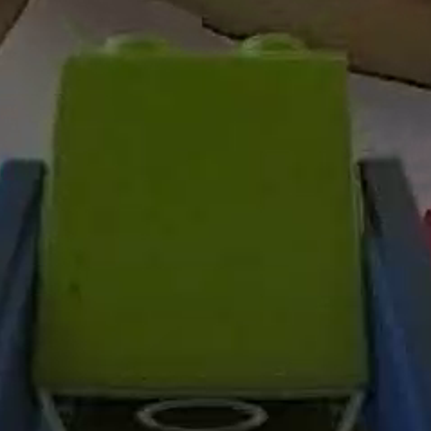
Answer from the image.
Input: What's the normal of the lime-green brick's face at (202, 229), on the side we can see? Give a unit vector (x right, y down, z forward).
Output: x=0.05, y=-0.32, z=-0.95
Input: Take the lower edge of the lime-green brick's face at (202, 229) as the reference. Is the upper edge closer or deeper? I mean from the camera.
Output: deeper
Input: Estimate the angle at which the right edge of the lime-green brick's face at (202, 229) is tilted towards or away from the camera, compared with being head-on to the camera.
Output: away from the camera by 3°
